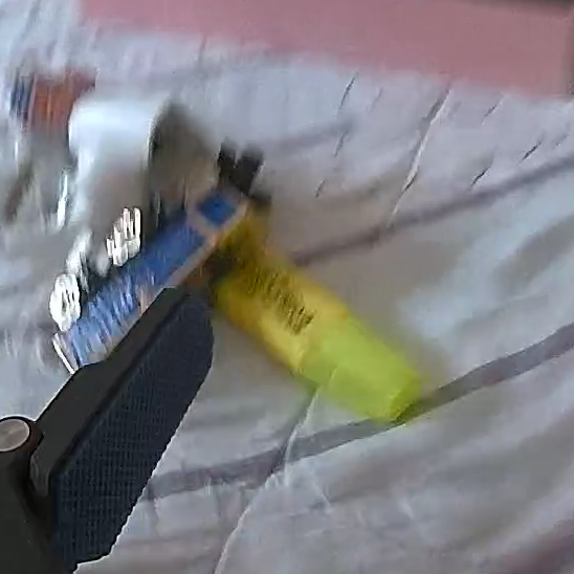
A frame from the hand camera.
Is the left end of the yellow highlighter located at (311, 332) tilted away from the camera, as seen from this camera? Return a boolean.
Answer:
True
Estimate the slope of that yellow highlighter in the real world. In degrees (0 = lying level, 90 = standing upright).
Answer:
3 degrees
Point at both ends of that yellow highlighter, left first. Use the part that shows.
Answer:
(218, 249) and (409, 410)
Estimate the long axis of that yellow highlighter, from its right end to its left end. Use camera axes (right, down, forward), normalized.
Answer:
x=-0.66, y=-0.56, z=0.50
